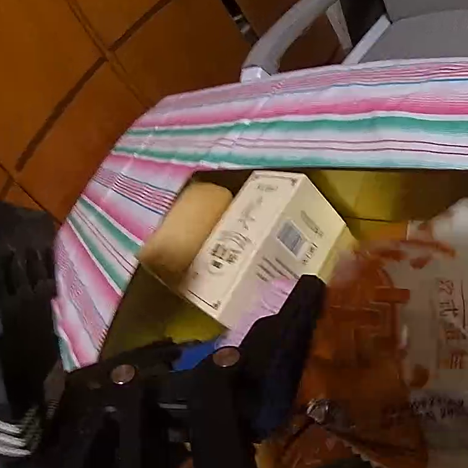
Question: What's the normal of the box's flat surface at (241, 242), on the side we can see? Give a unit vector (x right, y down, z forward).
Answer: [-0.65, -0.55, -0.52]

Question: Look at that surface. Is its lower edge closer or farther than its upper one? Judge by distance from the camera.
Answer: Closer

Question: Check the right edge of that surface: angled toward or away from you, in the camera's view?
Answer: Toward

